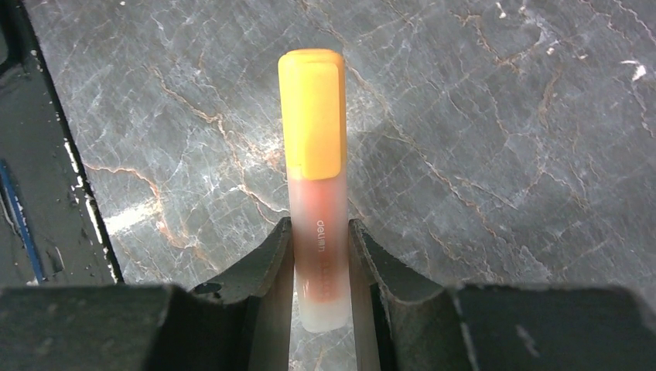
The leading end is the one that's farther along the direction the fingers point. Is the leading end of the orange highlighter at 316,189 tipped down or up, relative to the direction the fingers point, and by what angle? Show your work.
Ends: upper 308,49; lower 324,331
Axis, lower to upper (right, down, forward): [-0.04, -0.94, -0.33]
Fingers: [0.00, -0.77, 0.63]
Result: 59 degrees up

